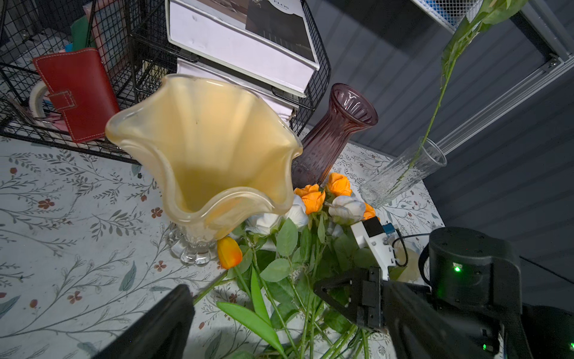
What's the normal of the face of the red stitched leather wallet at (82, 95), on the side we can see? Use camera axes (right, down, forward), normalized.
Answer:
x=0.21, y=0.24, z=-0.95
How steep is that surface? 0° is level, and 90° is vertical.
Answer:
50 deg
